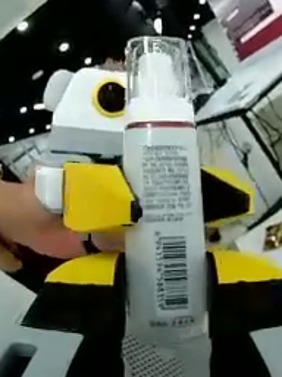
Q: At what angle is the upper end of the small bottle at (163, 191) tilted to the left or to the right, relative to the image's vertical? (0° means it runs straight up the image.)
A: 2 degrees left
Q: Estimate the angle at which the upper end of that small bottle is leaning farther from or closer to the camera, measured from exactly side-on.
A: 7 degrees farther
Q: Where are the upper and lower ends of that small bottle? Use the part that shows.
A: (159, 36) and (168, 344)
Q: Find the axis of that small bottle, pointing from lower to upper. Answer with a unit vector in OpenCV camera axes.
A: x=-0.01, y=-0.99, z=0.11
